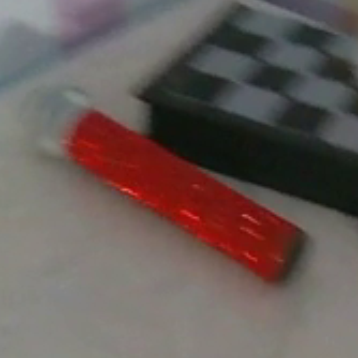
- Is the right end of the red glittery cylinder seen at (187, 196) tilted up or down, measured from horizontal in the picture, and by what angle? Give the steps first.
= Ends: right (297, 263); left (72, 125)
Result: down by 32 degrees
